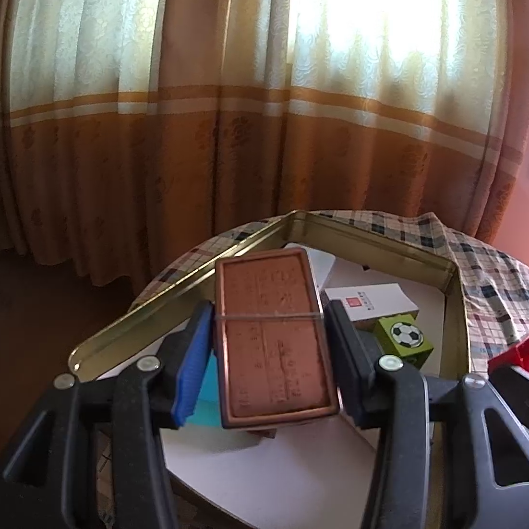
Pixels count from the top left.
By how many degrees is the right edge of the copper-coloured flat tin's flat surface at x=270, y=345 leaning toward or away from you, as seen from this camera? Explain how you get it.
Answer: Normal (right, down, forward): x=-0.07, y=-0.57, z=-0.82
Result: toward by 3 degrees
